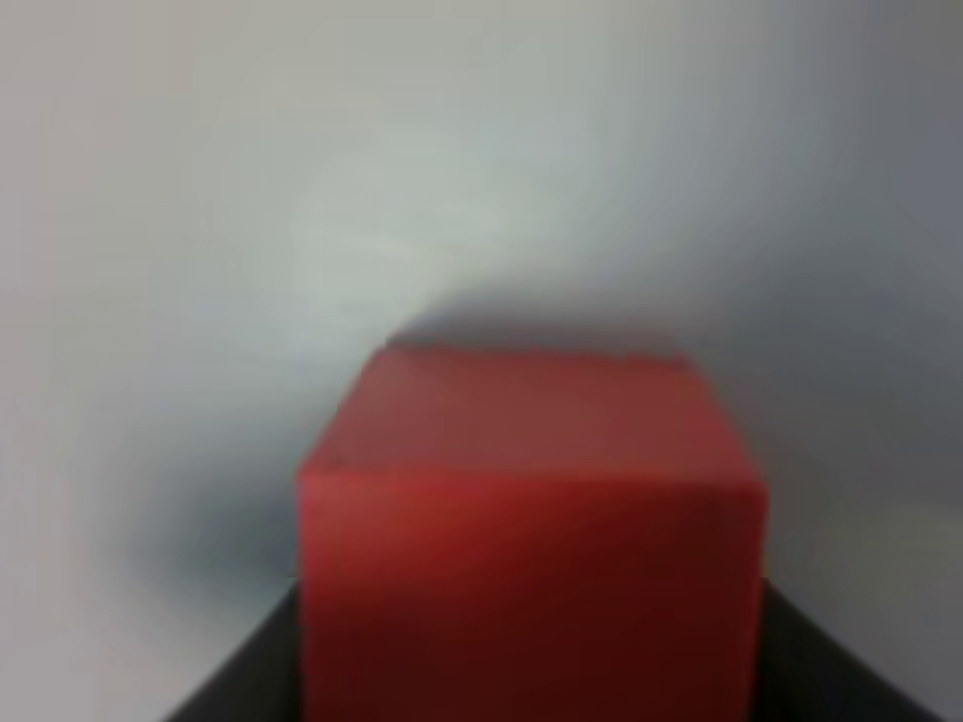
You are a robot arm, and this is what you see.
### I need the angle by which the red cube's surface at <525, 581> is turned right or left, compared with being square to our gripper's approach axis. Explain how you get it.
Normal (right, down, forward): [-0.06, 0.27, -0.96]
Fingers: [-0.01, -0.38, 0.93]
Result: 4 degrees left

